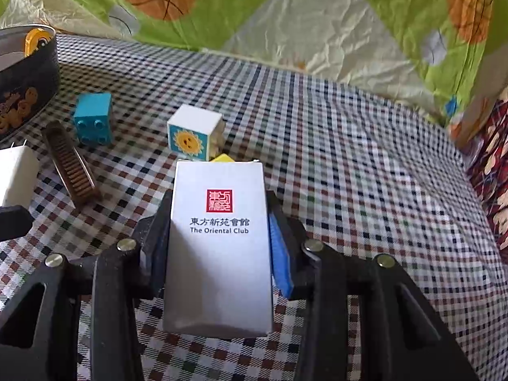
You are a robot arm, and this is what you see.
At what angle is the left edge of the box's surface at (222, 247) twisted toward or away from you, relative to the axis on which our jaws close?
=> away from me by 2°
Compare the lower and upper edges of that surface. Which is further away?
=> the upper edge
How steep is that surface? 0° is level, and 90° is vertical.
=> 15°
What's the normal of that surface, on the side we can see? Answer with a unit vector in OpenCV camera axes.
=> x=0.08, y=-0.45, z=-0.89
